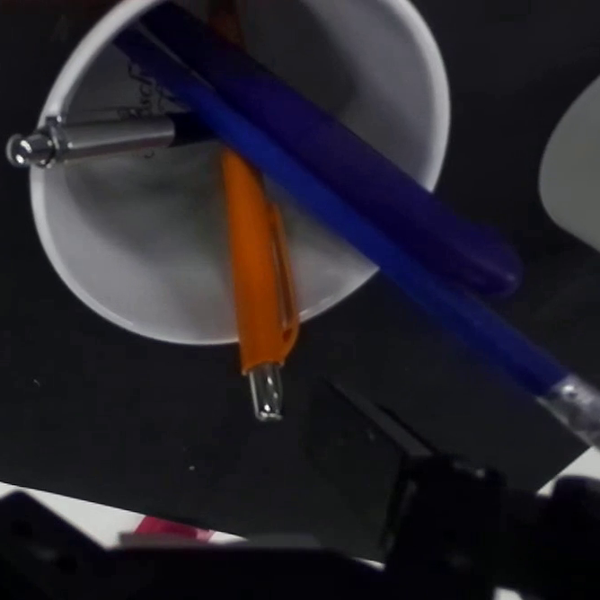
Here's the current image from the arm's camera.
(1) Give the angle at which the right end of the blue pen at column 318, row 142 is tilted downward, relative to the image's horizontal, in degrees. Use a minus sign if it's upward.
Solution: 39
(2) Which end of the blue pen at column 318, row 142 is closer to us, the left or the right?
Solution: right
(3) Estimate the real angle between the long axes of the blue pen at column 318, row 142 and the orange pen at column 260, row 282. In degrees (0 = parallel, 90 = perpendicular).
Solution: 35 degrees
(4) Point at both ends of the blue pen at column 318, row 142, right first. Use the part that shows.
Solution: column 508, row 294 and column 149, row 6
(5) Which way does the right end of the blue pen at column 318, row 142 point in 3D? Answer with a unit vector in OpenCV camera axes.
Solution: [0.66, 0.71, -0.23]
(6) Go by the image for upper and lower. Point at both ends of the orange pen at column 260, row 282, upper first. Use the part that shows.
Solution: column 245, row 143 and column 275, row 420
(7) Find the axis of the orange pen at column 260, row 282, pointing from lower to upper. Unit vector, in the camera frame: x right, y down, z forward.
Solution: [-0.11, -0.95, 0.30]
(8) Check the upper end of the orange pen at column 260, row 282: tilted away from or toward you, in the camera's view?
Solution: away
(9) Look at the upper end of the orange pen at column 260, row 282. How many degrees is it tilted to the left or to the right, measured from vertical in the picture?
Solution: 6 degrees left
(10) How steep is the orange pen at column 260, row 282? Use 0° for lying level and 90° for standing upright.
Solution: 51 degrees
